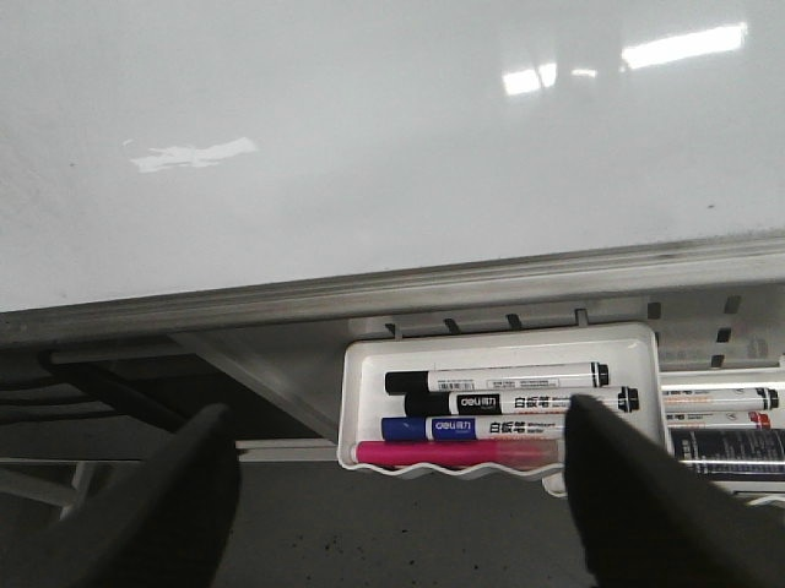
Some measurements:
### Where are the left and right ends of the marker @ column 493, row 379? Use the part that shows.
column 385, row 383 and column 608, row 374

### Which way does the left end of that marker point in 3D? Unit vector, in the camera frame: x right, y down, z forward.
x=-0.93, y=0.09, z=0.36

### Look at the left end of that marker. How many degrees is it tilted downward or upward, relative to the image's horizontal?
downward by 2 degrees

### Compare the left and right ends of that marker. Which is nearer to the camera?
the right end

